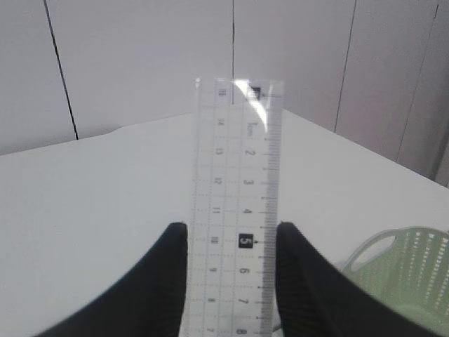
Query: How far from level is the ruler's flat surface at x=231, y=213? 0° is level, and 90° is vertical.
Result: 66°
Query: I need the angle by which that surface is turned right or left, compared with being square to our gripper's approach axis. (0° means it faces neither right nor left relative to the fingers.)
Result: left by 1°
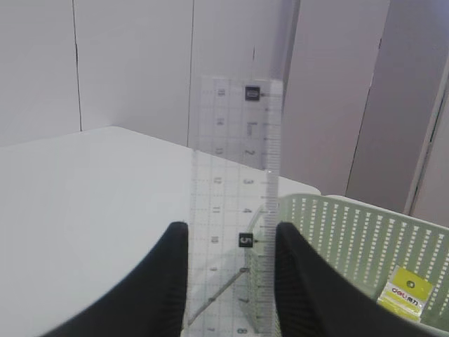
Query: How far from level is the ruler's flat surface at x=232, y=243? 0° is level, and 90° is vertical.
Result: 69°
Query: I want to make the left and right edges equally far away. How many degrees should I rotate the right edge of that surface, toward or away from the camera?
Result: turn it away from the camera by 1°
